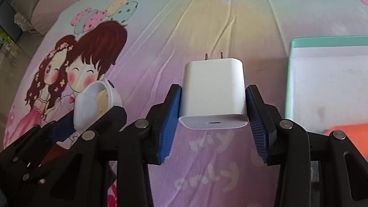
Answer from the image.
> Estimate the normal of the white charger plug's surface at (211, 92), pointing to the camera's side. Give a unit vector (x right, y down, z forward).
(-0.22, -0.31, -0.93)
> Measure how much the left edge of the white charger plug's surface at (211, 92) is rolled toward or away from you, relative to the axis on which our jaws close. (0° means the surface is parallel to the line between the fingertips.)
5° away from me.
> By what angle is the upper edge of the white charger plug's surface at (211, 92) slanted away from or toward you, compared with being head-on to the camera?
21° away from me.
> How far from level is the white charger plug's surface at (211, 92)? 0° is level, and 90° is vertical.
9°.
